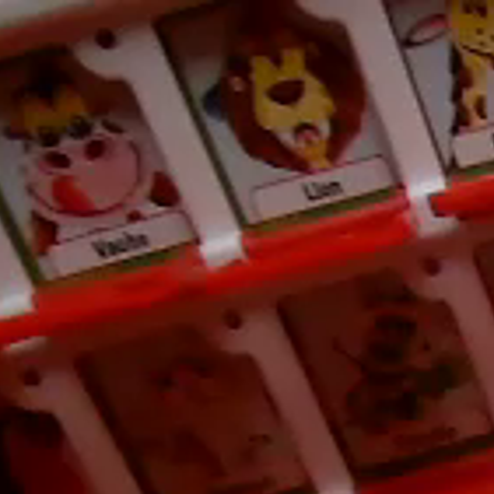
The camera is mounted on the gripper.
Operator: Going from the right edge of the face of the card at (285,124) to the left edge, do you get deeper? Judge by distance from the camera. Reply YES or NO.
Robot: YES
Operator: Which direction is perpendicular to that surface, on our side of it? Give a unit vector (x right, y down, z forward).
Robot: [-0.20, 0.07, -0.98]
